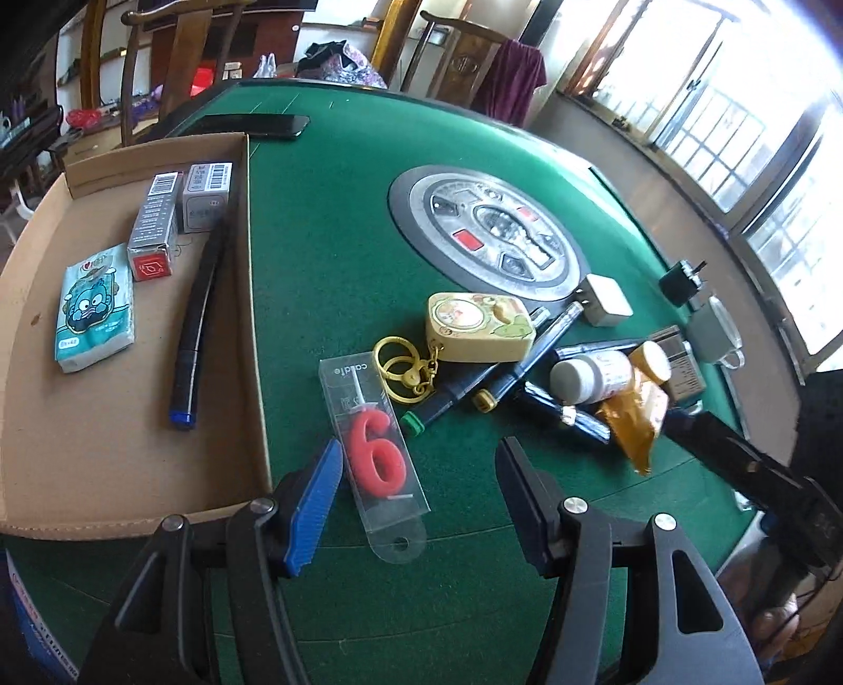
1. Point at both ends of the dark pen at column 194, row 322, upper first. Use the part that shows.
column 223, row 216 and column 181, row 430
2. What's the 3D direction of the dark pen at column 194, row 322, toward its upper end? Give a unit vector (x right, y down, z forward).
(-0.18, -0.87, 0.46)
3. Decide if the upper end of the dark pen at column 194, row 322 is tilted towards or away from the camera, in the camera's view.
away
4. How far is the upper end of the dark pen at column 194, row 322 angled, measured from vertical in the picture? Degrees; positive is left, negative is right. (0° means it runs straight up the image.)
-11
